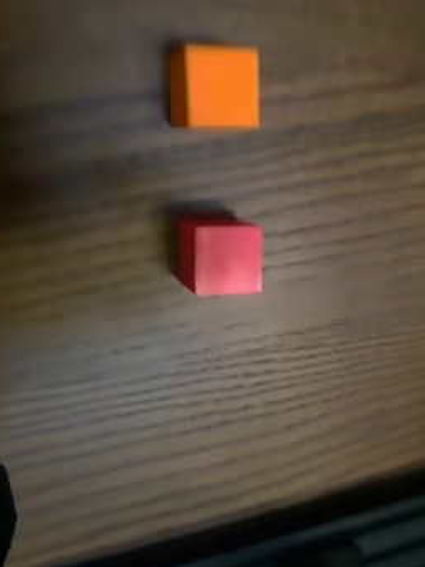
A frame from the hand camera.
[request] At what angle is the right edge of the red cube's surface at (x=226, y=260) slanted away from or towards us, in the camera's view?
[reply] away by 19°
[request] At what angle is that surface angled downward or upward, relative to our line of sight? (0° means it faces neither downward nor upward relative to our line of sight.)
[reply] down by 11°
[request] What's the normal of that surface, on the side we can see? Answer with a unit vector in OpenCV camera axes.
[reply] x=0.29, y=0.22, z=-0.93
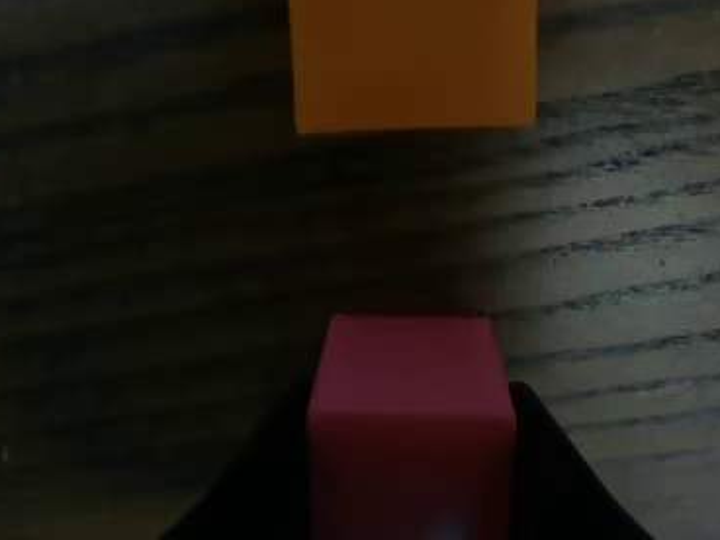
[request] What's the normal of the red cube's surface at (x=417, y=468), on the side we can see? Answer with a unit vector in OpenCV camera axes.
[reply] x=-0.06, y=0.30, z=-0.95
